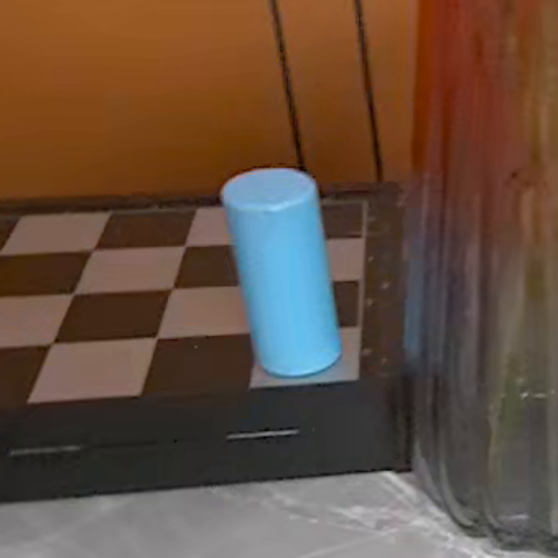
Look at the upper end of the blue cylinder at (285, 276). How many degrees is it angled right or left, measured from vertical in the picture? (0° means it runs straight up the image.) left by 9 degrees
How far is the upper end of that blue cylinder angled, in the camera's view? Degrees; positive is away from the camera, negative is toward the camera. -25
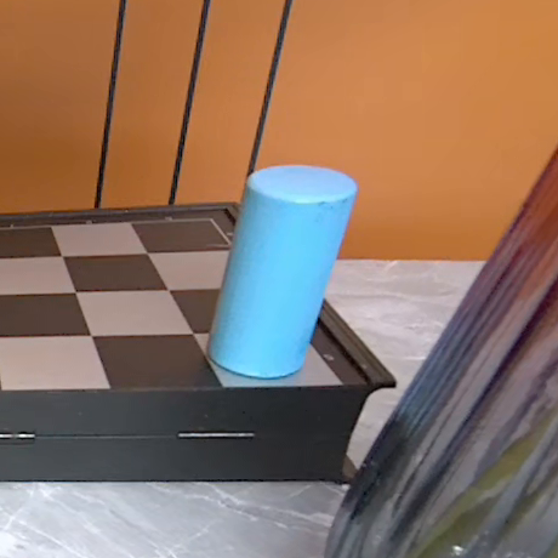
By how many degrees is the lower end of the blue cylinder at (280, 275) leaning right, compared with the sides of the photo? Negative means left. -16
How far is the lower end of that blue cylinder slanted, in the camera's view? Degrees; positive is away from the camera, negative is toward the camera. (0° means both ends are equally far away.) 24
